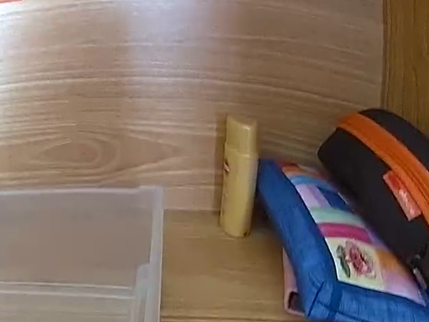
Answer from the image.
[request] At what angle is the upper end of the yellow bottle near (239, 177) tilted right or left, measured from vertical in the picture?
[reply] 4° right
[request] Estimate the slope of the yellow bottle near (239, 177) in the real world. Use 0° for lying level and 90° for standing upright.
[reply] 89°
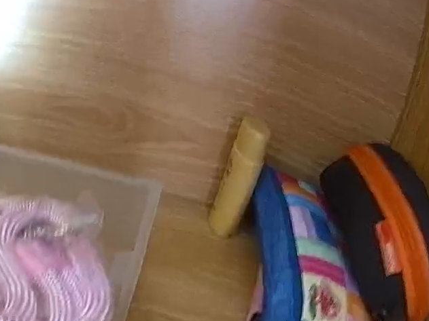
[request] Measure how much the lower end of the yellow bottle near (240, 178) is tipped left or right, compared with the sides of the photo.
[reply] 19° left
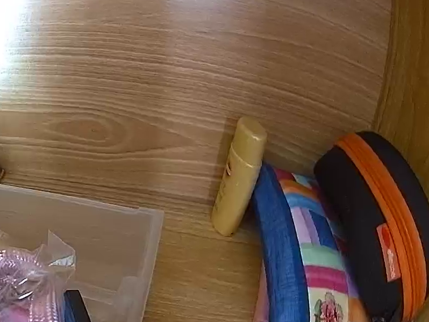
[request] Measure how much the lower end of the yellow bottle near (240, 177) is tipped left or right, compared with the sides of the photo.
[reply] 16° left
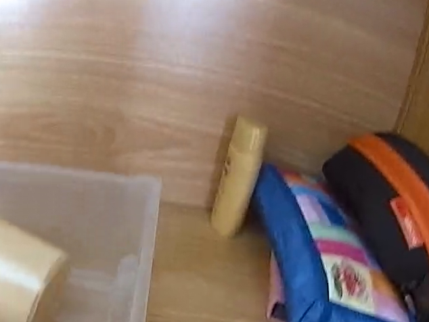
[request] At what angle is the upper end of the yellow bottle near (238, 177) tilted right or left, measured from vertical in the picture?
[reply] 16° right
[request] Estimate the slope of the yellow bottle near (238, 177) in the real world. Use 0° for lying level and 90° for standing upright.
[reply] 89°
